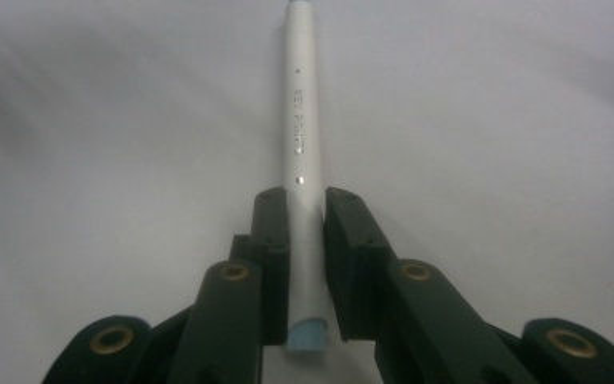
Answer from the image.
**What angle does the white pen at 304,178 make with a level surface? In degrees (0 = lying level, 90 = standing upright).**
2 degrees

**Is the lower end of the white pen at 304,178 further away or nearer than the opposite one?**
nearer

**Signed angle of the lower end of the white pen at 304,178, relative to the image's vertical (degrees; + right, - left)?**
2

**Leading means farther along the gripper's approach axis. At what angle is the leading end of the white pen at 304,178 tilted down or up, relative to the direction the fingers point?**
up by 42 degrees

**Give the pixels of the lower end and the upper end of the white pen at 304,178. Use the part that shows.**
310,349 and 297,0

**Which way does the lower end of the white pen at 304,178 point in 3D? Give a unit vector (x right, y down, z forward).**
(0.04, 0.87, -0.50)

